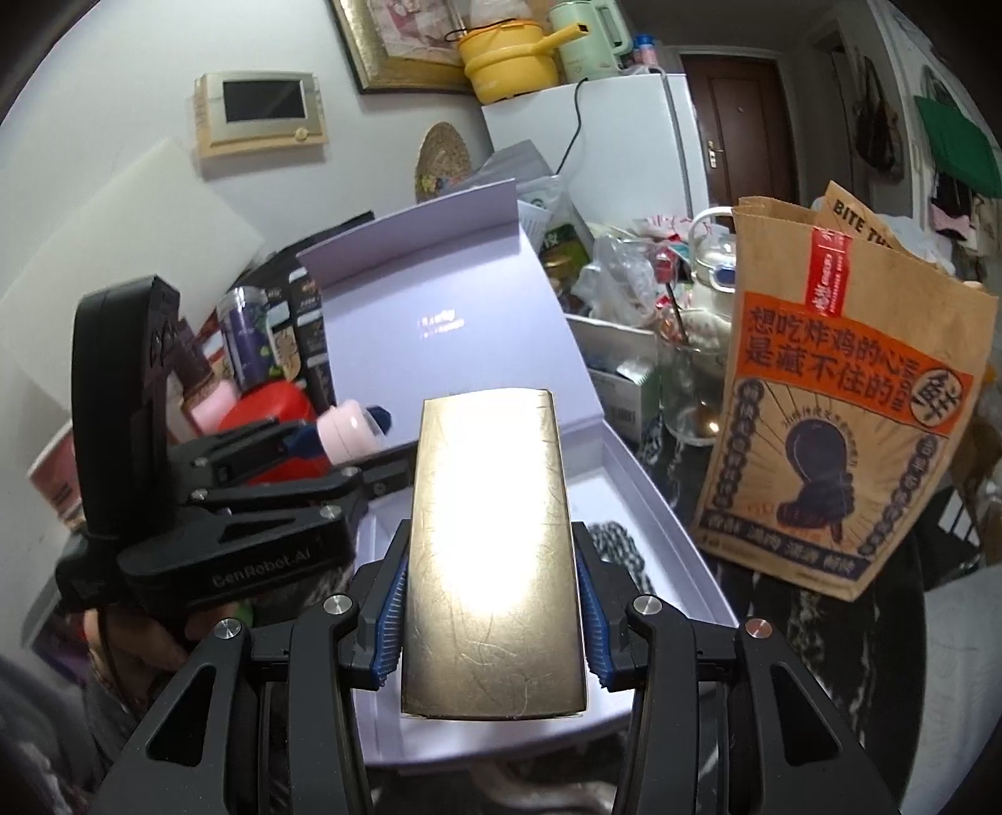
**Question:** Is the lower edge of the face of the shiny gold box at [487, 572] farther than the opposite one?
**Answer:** no

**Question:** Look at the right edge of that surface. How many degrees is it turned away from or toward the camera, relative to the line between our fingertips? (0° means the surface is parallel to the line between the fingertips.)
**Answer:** toward by 7 deg

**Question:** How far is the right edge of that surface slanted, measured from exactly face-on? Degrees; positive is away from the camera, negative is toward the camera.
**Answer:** -8

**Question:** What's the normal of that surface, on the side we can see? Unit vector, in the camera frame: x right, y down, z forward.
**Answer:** [-0.10, -0.63, -0.77]

